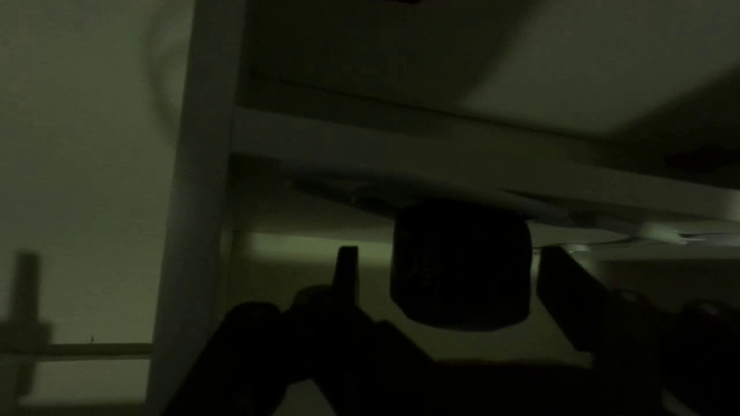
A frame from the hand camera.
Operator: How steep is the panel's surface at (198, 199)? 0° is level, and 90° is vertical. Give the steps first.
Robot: Normal (right, down, forward): (0.29, -0.10, -0.95)
Up: (-0.06, 0.99, -0.13)
Result: 90 degrees
